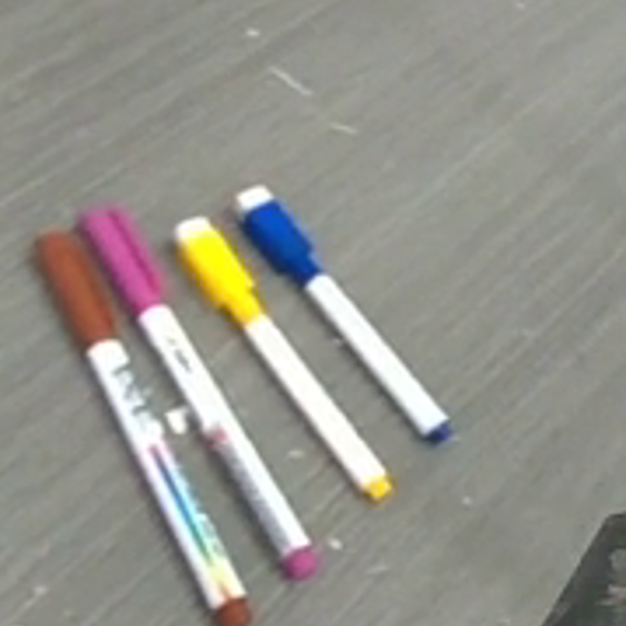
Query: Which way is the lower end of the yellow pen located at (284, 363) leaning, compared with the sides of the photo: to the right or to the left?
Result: To the right.
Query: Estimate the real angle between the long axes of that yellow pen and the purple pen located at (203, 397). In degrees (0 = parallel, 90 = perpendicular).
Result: 6°.
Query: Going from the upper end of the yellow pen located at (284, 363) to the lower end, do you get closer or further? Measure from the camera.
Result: Closer.
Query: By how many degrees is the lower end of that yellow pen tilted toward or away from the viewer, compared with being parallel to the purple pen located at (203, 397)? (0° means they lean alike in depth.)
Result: Away from the viewer by 4°.
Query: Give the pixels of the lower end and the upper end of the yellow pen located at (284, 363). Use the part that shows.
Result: (382, 498) and (183, 222)
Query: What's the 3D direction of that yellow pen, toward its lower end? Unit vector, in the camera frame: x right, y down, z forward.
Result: [0.55, 0.79, -0.29]
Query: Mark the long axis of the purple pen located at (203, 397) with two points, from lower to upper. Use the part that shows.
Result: (308, 575) and (93, 209)
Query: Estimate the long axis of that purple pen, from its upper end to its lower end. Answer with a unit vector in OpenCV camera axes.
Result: [0.47, 0.81, -0.36]
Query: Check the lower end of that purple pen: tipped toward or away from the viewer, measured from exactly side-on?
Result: Toward the viewer.
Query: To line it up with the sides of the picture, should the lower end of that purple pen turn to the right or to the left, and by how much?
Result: Turn it to the left by 30°.
